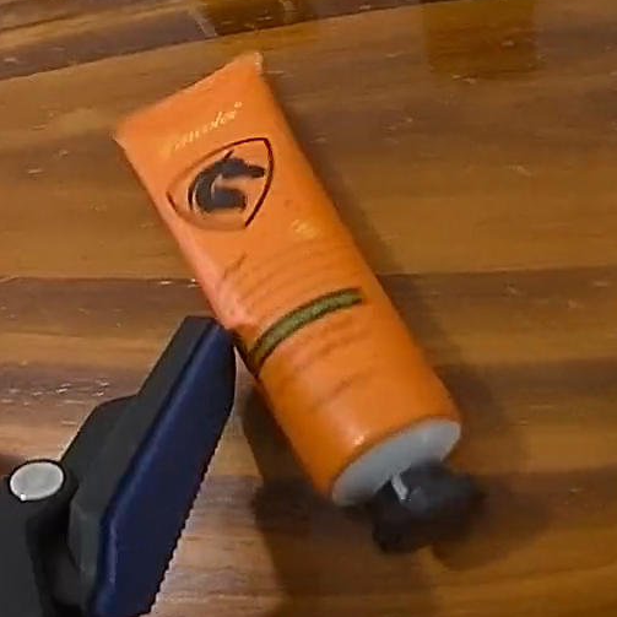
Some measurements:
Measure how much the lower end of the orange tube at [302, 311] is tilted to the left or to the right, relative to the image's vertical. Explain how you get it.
Ends: lower [438, 527]; upper [179, 86]
Result: 30° to the right
